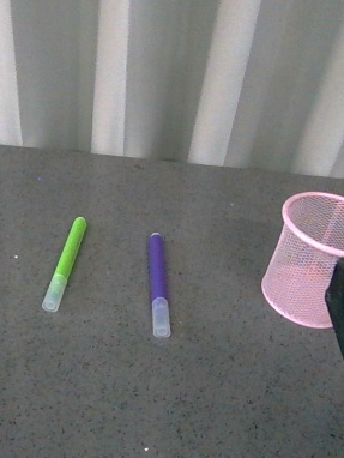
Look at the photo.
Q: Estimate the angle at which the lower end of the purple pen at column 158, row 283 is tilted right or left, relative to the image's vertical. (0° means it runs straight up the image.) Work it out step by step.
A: Ends: lower column 162, row 336; upper column 155, row 233
Result: 4 deg right.
